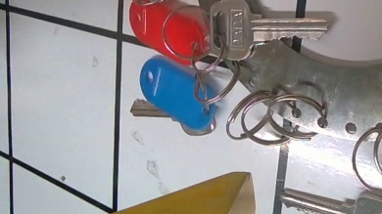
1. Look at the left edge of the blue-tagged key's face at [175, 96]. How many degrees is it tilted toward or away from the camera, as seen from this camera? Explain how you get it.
Normal (right, down, forward): [-0.70, 0.16, -0.69]
Result: Away by 47°
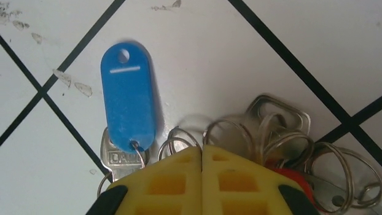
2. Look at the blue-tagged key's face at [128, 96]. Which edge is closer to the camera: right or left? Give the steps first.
Normal (right, down, forward): [-0.21, 0.17, -0.96]
Result: Right
